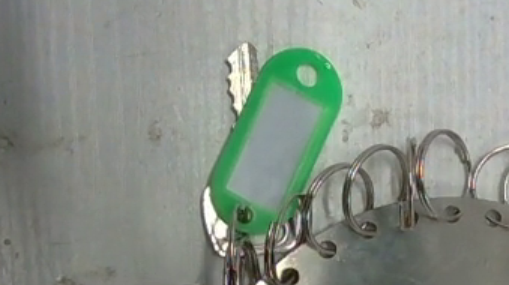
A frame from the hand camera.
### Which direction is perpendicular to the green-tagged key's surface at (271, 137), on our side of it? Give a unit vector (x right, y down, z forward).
[0.14, -0.13, -0.98]

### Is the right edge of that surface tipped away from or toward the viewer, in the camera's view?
Away from the viewer.

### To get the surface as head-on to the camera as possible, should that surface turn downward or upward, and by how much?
Turn it 8 deg downward.

